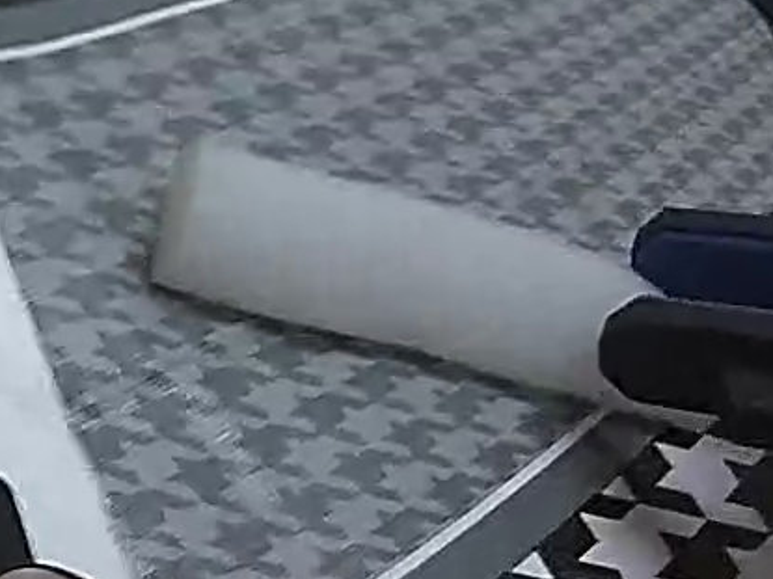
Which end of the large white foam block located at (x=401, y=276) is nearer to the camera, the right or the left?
Left
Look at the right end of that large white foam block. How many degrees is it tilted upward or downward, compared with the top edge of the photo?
Down by 16 degrees
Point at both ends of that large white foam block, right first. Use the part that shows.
(x=634, y=344) and (x=163, y=206)
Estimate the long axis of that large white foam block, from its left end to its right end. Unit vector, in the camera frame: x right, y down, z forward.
[0.91, 0.27, 0.30]
